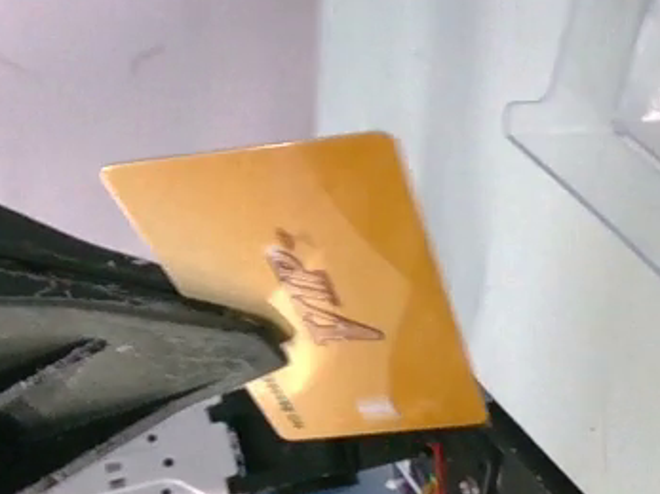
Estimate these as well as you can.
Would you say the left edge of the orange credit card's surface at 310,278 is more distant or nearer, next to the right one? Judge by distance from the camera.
More distant
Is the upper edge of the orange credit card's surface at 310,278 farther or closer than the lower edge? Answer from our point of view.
Closer
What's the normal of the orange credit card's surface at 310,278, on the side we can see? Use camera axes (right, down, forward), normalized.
x=-0.19, y=0.59, z=-0.79
